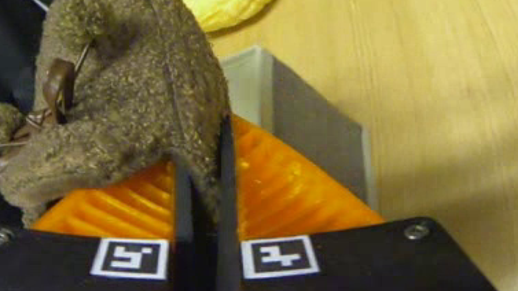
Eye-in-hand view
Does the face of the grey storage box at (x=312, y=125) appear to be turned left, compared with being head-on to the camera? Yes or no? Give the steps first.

Normal (right, down, forward): x=0.87, y=-0.16, z=-0.46
Result: no

